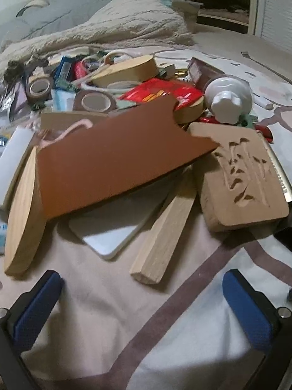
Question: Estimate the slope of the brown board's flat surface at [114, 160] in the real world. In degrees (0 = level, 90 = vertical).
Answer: 19°

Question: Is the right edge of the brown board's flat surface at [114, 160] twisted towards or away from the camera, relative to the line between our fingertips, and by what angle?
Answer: Towards by 7°

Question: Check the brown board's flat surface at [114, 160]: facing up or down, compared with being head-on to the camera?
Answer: Up

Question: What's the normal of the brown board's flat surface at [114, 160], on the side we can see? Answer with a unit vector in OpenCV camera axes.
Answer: (-0.09, -0.28, -0.96)

